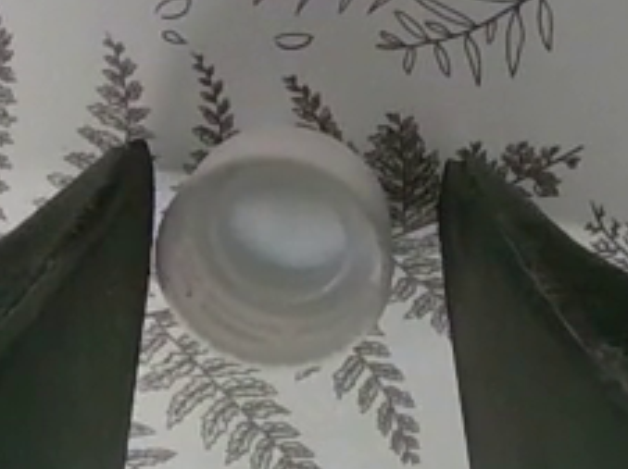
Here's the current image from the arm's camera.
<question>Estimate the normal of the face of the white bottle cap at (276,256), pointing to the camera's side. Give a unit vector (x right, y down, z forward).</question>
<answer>(-0.06, 0.31, -0.95)</answer>
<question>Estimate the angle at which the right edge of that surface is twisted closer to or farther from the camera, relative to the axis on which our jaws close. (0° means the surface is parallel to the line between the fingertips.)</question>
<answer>3 degrees closer</answer>
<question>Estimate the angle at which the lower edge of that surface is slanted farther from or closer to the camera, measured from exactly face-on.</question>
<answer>19 degrees farther</answer>
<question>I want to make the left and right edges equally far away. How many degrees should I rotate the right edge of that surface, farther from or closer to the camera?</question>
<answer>turn it 5 degrees farther from the camera</answer>
